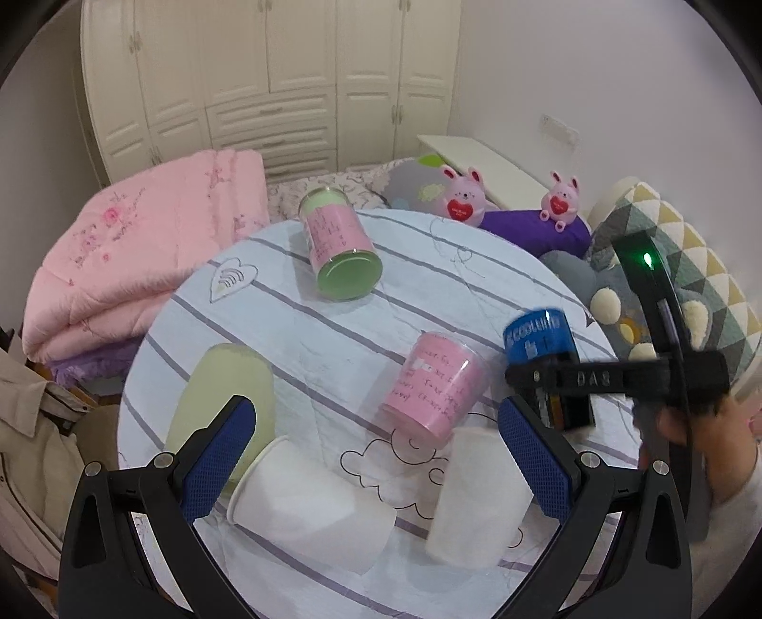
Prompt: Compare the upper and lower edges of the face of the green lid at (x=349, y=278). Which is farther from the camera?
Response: Lower

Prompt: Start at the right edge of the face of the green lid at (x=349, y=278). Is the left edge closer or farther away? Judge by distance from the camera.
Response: Closer

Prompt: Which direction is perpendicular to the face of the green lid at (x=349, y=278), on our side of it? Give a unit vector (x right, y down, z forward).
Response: x=0.32, y=0.72, z=-0.61

